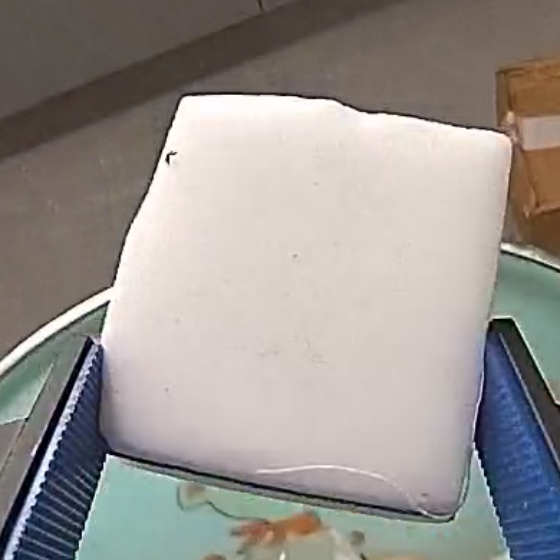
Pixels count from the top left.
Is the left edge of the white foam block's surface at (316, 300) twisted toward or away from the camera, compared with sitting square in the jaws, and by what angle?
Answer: 5° away
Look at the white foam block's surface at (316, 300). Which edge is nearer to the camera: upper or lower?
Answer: Lower
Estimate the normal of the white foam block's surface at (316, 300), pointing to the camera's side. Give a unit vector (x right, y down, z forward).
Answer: [-0.08, -0.42, -0.90]
